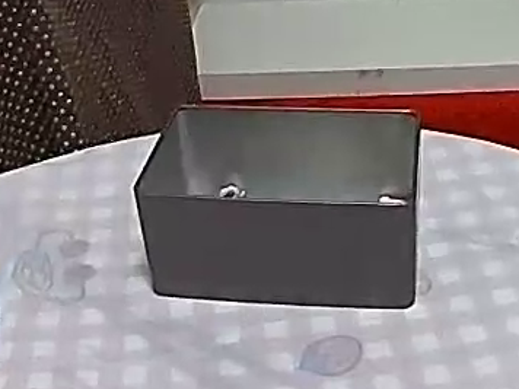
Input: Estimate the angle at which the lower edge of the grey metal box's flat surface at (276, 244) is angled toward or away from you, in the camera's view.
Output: 38 degrees away from me.
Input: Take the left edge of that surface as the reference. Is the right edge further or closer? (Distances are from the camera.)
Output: Closer.
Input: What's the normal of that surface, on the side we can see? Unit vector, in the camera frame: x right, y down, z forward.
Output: x=-0.17, y=0.57, z=-0.80
